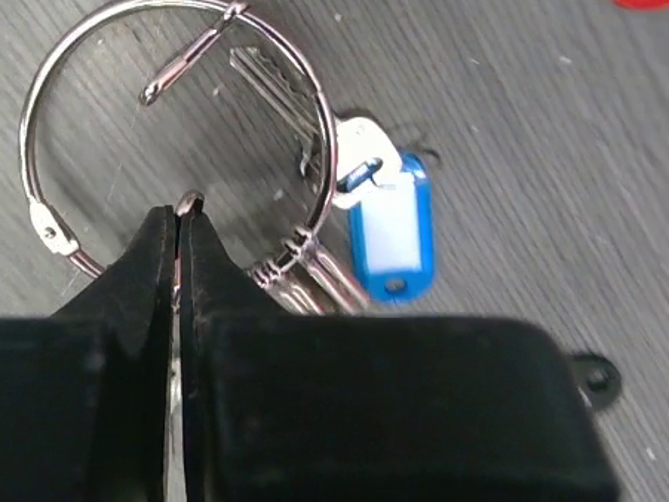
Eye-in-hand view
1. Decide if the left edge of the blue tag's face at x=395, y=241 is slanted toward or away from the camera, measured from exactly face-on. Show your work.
Normal (right, down, forward): x=0.08, y=0.54, z=-0.84
Result: Toward the camera.
